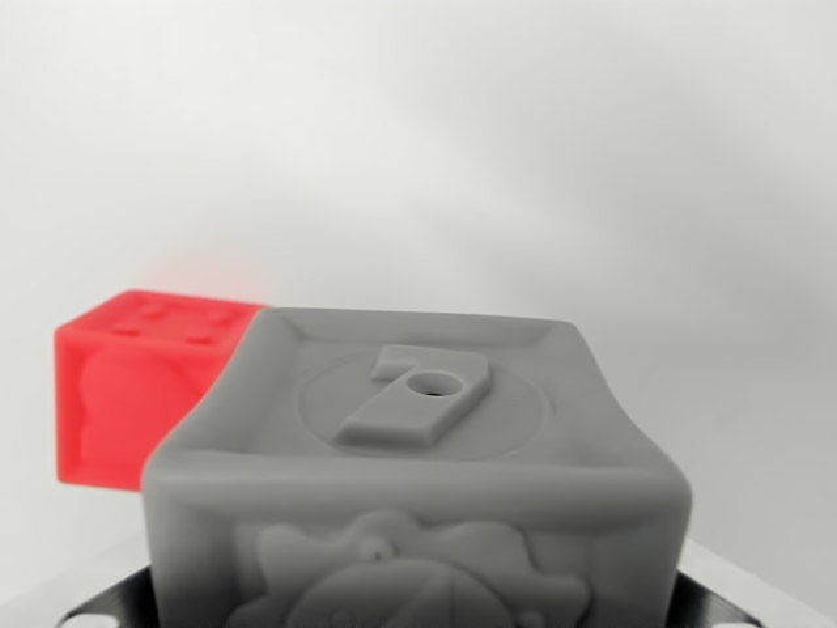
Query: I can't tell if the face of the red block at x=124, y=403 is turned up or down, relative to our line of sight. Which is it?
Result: Down.
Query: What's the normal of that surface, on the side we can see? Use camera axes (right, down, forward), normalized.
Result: [0.00, 0.26, -0.96]
